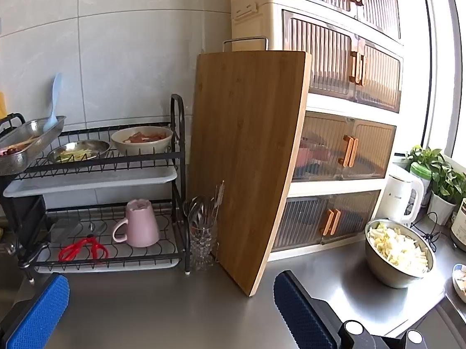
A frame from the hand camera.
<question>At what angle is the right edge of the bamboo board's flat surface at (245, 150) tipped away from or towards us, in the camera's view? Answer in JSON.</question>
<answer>{"direction": "towards", "degrees": 51}</answer>
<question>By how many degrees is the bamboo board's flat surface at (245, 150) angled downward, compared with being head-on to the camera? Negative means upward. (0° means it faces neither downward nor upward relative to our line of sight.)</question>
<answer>2</answer>
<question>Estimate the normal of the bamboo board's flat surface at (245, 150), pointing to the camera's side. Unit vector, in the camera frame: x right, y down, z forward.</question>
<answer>(-0.81, 0.07, -0.59)</answer>
